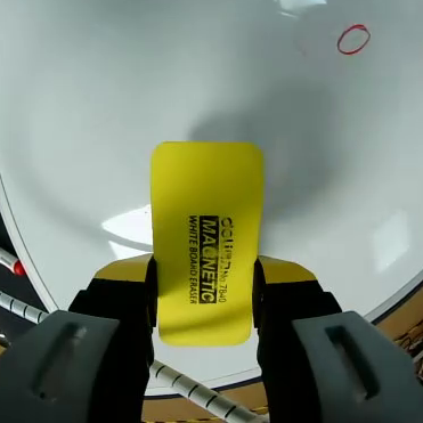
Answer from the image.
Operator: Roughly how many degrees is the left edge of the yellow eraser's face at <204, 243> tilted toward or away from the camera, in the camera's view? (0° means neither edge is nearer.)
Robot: 1 deg toward
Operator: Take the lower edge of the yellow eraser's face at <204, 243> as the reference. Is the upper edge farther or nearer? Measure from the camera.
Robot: Nearer
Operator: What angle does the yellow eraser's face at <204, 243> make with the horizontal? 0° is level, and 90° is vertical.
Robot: 3 deg
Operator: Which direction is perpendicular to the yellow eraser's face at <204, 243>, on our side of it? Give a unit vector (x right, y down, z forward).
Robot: [0.05, 0.19, -0.98]
